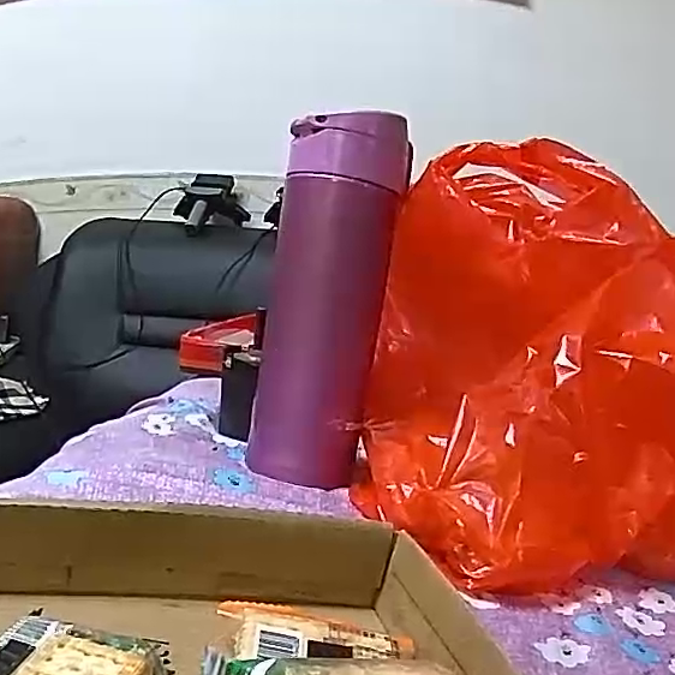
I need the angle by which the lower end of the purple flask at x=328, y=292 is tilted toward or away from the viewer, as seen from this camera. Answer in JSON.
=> {"direction": "toward", "degrees": 3}
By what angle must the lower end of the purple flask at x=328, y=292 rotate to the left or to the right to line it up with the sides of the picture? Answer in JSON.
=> {"turn": "right", "degrees": 10}
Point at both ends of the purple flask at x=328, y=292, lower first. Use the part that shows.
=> x=292, y=482 and x=358, y=106
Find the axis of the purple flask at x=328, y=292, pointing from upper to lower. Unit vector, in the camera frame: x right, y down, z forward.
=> x=-0.20, y=0.98, z=0.01
